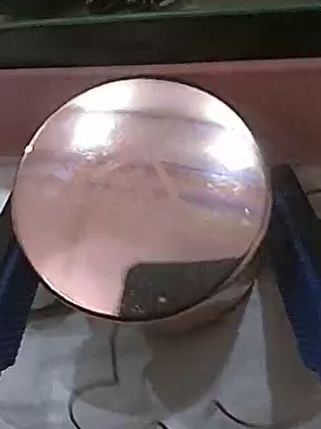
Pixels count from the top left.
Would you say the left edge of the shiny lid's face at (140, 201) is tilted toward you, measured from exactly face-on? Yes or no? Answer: no
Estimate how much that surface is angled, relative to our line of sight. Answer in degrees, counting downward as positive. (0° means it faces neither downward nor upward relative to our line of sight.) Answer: -15
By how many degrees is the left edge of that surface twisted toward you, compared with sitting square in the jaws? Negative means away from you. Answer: -9
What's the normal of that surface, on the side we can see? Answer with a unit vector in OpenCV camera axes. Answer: x=-0.15, y=-0.23, z=-0.96
